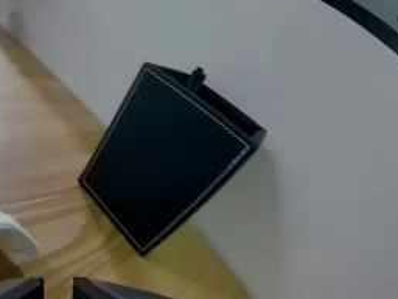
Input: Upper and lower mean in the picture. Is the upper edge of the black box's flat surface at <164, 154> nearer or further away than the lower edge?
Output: Nearer
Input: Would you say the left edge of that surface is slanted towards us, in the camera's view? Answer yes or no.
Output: No
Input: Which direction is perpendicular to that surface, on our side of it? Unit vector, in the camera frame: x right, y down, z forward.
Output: [-0.27, 0.14, -0.95]
